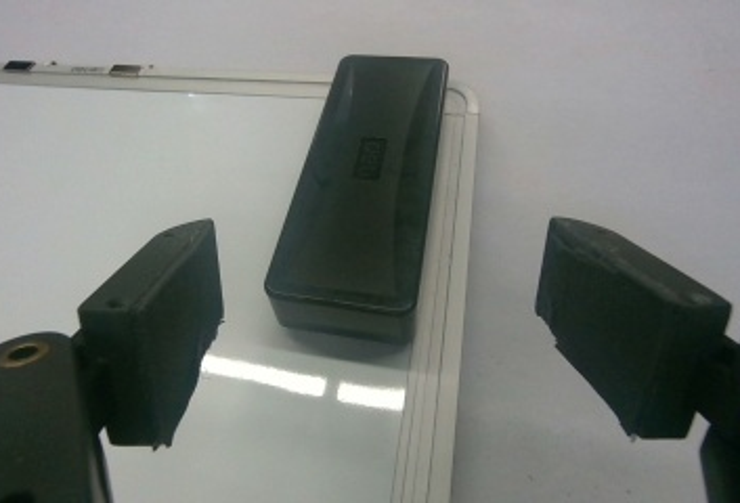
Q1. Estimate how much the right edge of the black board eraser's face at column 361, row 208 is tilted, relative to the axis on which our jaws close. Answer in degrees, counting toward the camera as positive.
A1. 6

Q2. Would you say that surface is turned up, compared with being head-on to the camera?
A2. Yes.

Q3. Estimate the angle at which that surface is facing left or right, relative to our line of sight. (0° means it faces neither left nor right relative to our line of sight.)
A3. 4 degrees left.

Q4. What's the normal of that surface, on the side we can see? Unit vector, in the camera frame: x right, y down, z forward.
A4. x=-0.05, y=-0.52, z=-0.85

